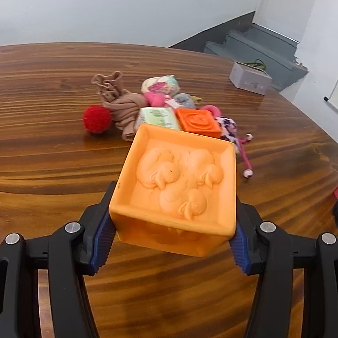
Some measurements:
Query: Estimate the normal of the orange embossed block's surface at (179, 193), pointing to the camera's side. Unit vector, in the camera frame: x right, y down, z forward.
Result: [0.10, -0.53, -0.84]
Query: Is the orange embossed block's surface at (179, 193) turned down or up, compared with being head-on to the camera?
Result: Up.
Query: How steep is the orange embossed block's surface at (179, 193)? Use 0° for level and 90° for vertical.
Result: 14°.
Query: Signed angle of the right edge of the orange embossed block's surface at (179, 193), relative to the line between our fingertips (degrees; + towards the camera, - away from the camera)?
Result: -5
